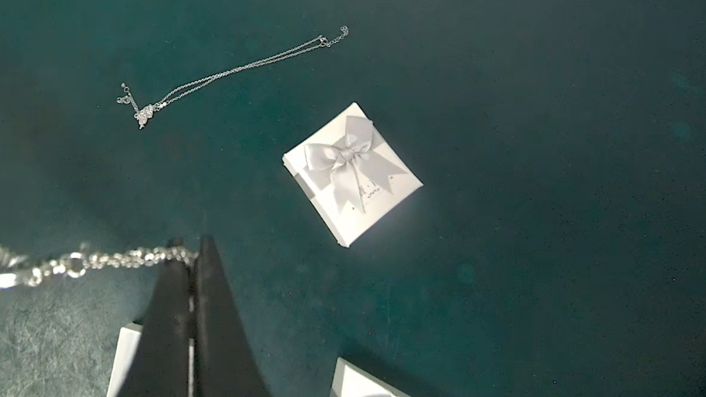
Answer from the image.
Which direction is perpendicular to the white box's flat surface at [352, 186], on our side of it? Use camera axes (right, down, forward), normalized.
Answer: x=0.28, y=-0.08, z=-0.96
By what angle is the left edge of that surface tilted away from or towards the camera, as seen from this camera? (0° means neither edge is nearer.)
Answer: Towards by 16°
